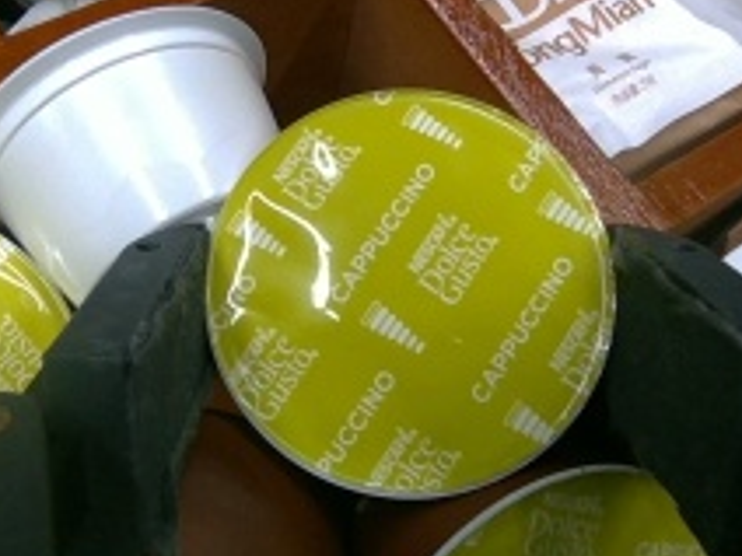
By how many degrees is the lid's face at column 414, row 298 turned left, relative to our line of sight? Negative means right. -3
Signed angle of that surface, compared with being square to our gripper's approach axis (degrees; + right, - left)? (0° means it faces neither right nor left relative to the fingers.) -4
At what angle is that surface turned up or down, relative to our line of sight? 4 deg up
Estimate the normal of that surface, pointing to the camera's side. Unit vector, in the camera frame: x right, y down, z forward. x=-0.01, y=-0.10, z=-0.99
